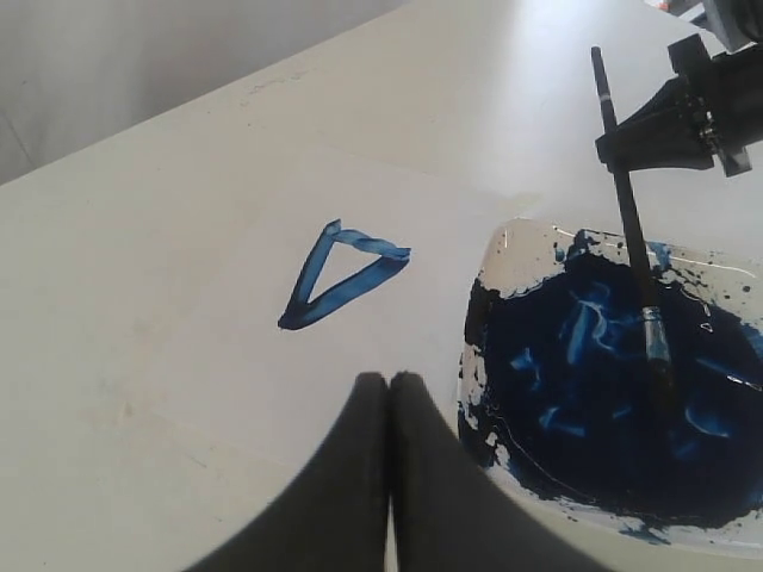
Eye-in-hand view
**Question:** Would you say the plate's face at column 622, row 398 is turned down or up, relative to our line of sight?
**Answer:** up

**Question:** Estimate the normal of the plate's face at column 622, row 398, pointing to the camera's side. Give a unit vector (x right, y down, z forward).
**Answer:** (0.00, -0.60, -0.80)

